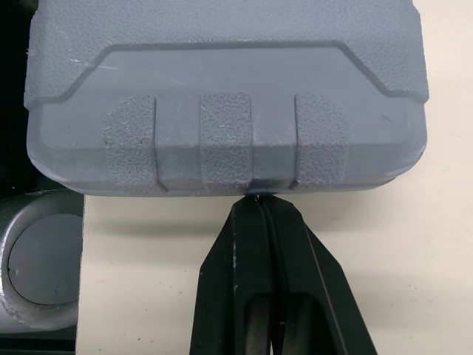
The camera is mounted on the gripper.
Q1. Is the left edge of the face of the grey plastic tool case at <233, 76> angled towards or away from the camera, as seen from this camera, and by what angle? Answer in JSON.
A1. {"direction": "none", "degrees": 0}

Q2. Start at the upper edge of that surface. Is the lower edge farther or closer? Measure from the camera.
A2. closer

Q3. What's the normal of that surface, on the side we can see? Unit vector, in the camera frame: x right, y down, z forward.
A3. (0.00, -0.10, -1.00)

